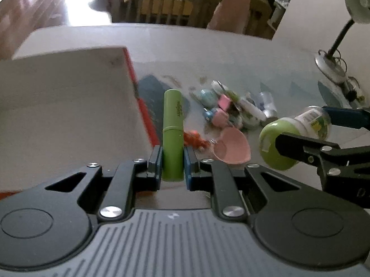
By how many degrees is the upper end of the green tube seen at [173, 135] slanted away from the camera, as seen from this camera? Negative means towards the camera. 29
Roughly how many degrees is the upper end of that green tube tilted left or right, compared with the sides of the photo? 0 degrees.
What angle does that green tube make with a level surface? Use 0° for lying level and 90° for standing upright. 6 degrees.
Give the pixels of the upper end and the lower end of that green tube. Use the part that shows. [173, 89] and [173, 181]
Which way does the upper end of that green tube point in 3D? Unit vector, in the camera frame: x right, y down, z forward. [-0.02, -0.89, 0.45]
